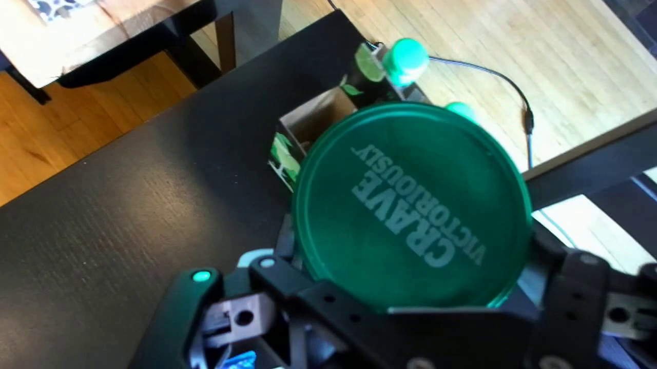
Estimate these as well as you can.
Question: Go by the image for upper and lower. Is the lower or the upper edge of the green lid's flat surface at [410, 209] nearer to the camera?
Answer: lower

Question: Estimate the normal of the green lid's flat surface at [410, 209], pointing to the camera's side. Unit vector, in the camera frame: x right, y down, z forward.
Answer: [0.01, -0.36, -0.93]

